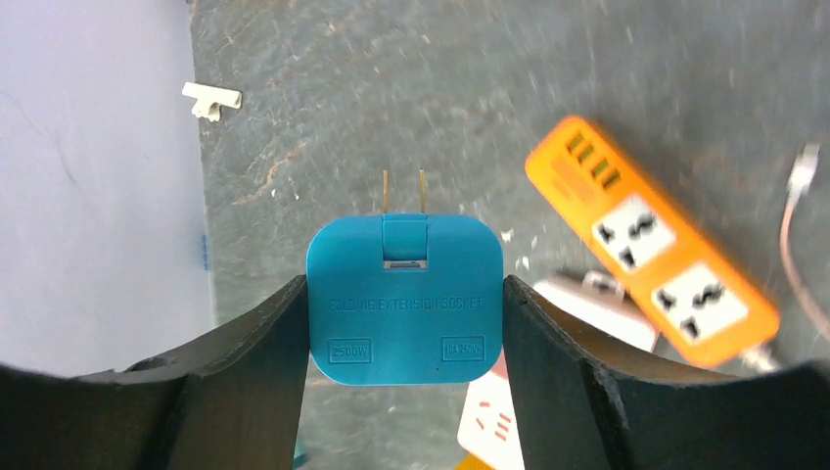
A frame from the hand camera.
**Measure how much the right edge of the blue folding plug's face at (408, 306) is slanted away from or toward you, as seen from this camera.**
0 deg

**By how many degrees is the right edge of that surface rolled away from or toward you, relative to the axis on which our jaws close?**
1 deg away from me

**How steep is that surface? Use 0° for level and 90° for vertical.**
40 deg

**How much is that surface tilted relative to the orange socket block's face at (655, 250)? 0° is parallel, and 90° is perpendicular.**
41 deg

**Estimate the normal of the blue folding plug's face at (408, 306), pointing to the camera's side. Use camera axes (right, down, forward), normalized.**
x=0.02, y=0.05, z=-1.00

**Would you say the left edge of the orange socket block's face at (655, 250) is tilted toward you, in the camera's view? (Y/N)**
N

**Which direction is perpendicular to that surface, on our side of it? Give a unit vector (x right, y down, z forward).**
x=-0.63, y=0.13, z=-0.77

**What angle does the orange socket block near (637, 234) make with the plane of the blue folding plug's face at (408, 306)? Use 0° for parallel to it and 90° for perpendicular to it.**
22 deg

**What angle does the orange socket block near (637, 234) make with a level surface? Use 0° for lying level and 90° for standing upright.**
0 deg

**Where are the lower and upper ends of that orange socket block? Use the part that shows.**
(744, 353) and (547, 135)

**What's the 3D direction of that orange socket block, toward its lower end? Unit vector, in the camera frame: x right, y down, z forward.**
x=0.54, y=0.78, z=-0.32

